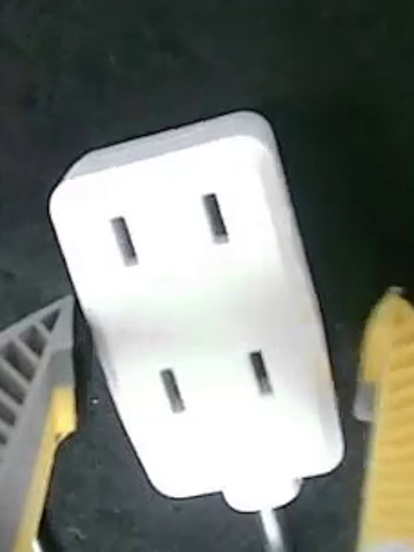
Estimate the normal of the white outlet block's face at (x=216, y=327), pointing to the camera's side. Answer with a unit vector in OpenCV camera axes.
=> [-0.04, 0.38, -0.93]
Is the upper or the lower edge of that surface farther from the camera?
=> Lower
